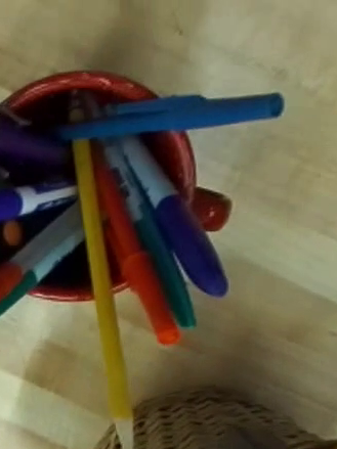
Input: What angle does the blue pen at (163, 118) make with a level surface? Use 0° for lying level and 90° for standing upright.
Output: 8°
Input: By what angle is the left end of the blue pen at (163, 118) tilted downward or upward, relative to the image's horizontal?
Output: Downward by 8°
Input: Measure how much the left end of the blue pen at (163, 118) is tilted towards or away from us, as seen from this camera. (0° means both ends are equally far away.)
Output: Towards us by 3°
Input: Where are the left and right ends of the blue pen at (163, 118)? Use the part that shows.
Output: (55, 133) and (283, 101)
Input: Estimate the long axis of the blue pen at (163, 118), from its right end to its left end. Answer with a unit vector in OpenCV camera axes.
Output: x=-1.00, y=0.07, z=-0.06
